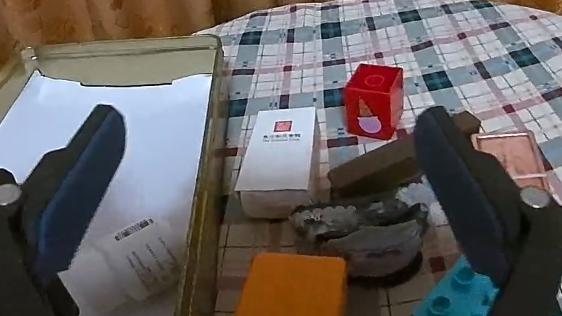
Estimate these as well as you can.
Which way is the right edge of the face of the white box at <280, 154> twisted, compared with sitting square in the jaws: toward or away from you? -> toward
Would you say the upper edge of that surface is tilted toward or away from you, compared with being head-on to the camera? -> away
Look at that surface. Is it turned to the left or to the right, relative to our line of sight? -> left
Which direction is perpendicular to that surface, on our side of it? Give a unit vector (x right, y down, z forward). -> x=-0.14, y=-0.72, z=-0.68
